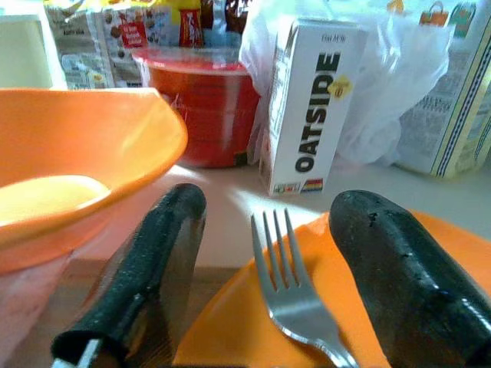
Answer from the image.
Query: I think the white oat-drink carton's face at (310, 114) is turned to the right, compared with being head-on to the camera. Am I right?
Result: yes
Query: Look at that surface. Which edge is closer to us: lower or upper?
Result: upper
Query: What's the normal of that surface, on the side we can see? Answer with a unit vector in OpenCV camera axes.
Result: x=0.18, y=0.57, z=-0.80
